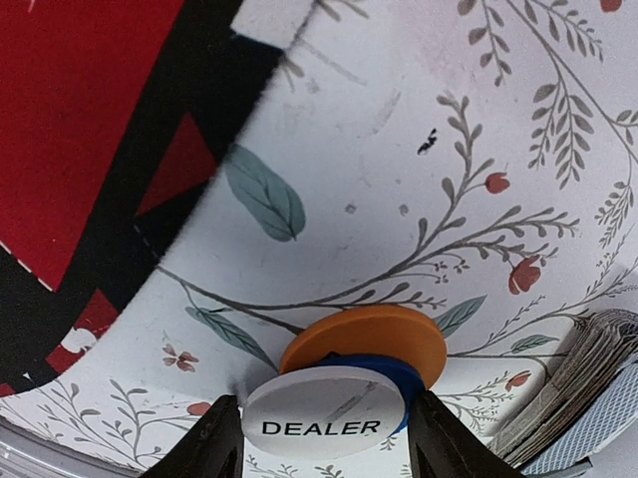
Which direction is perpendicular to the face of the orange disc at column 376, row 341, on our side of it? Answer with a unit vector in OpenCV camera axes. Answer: [0.09, 0.46, -0.89]
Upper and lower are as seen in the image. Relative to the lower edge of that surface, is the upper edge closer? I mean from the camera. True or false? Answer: True.
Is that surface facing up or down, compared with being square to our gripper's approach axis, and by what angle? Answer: Down by 2 degrees.
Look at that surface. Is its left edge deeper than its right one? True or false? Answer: False.
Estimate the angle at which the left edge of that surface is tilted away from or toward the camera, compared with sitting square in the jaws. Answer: Toward the camera by 5 degrees.
